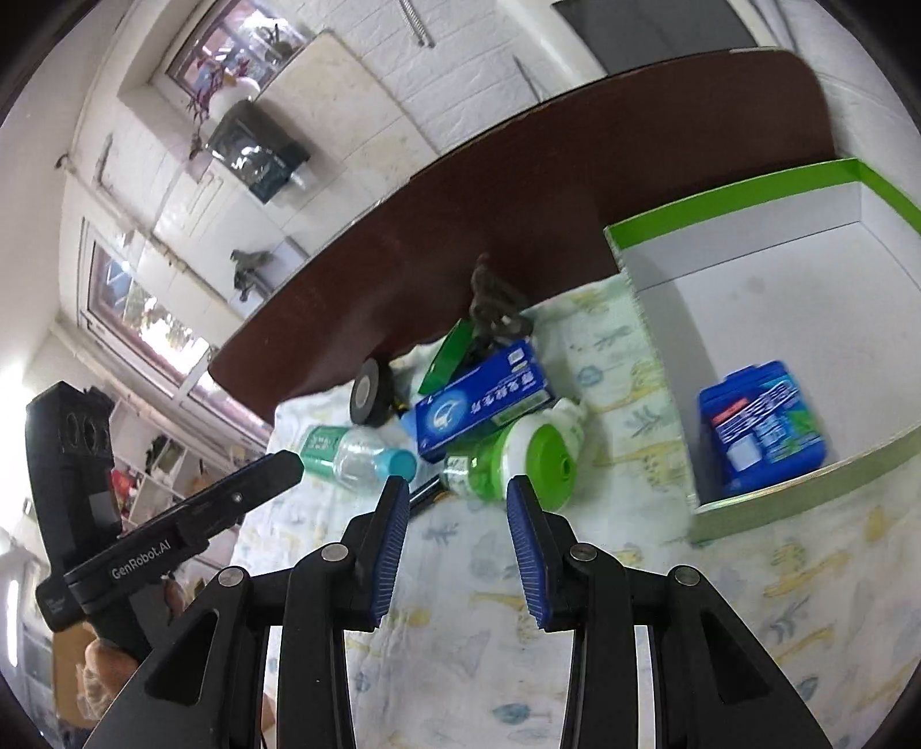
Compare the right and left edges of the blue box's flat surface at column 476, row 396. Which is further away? Left
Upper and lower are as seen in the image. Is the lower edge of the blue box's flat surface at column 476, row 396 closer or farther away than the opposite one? Closer
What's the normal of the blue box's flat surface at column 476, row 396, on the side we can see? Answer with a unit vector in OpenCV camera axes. [-0.56, -0.57, -0.60]
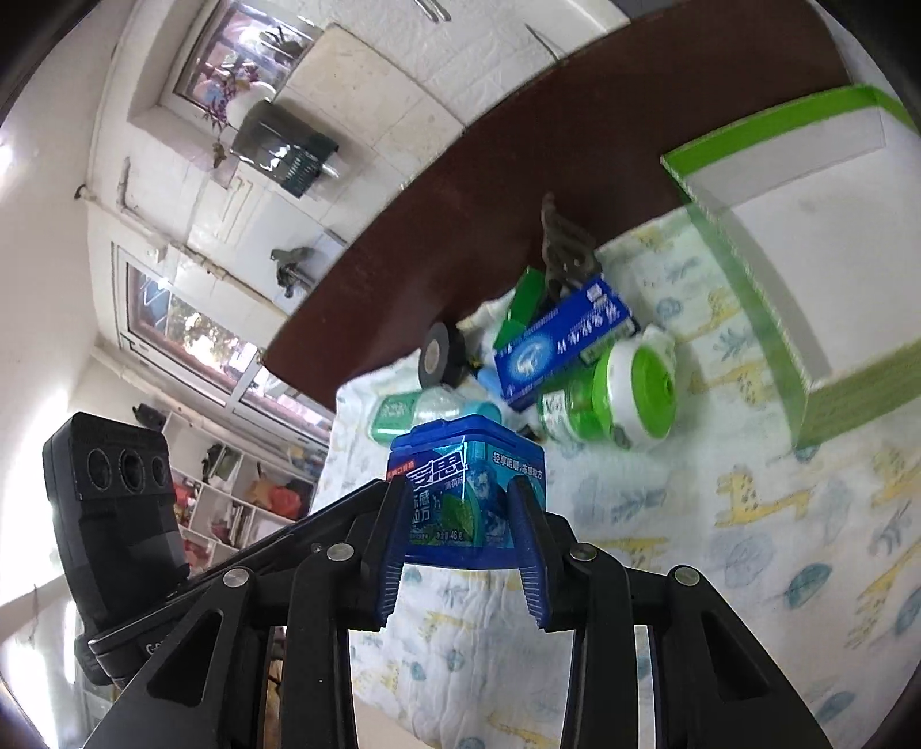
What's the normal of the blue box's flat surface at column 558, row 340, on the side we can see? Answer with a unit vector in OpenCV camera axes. [-0.69, -0.49, -0.53]
